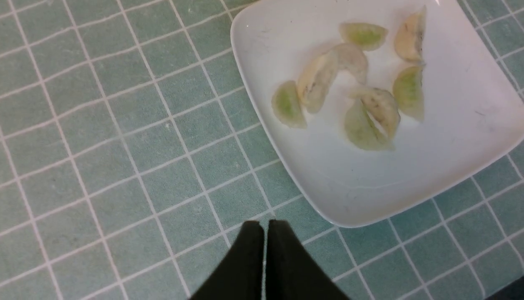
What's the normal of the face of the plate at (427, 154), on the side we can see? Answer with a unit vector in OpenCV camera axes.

[0.10, -0.23, -0.97]

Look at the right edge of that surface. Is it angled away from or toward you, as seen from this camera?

away from me

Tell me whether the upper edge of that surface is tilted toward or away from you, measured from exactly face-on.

away from me

